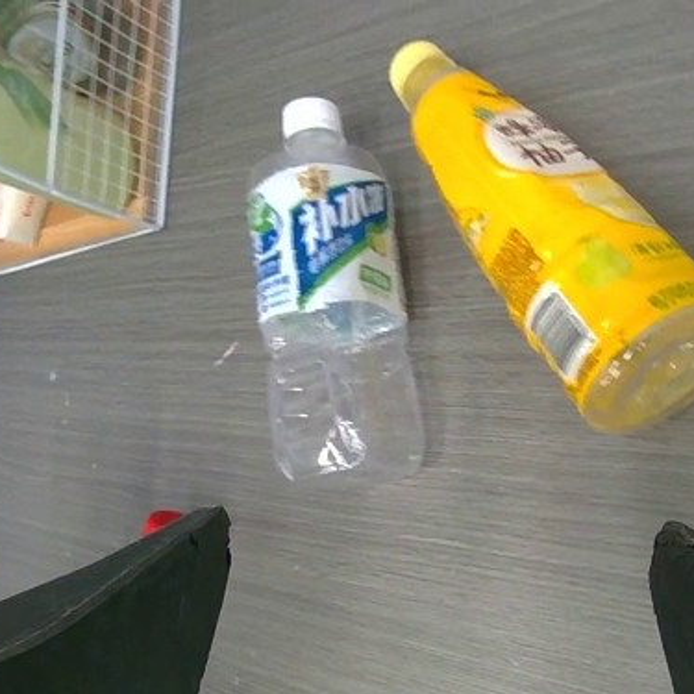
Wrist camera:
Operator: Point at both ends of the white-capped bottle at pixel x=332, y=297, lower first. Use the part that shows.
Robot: x=353, y=478 and x=310, y=97
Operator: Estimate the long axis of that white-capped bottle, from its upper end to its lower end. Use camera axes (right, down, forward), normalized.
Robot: (0.10, 0.96, -0.25)
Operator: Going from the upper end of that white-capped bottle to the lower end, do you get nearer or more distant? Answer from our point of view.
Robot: nearer
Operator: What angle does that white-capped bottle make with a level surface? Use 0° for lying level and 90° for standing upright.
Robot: 3°
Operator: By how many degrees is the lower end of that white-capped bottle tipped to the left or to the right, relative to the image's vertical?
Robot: 6° to the right
